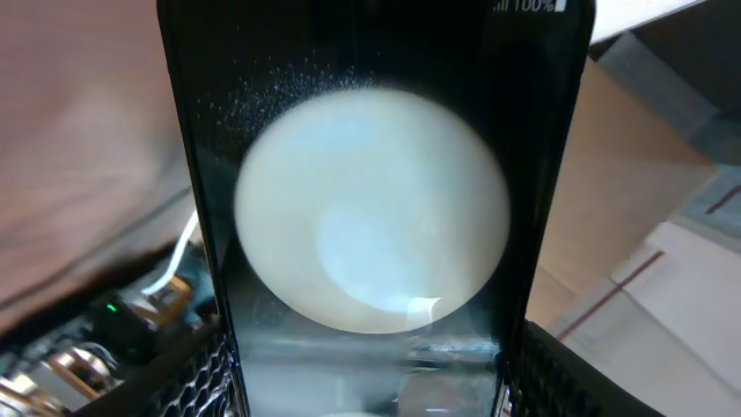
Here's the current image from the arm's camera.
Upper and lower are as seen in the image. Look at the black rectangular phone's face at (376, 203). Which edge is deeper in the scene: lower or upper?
Lower.
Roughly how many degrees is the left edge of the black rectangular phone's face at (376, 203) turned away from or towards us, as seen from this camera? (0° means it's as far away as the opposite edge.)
Away by 2°.
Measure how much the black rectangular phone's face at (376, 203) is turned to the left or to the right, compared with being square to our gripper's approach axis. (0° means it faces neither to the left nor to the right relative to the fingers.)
Left by 2°.
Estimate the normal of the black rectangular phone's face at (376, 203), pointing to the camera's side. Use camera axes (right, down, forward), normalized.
(-0.04, 0.40, -0.92)
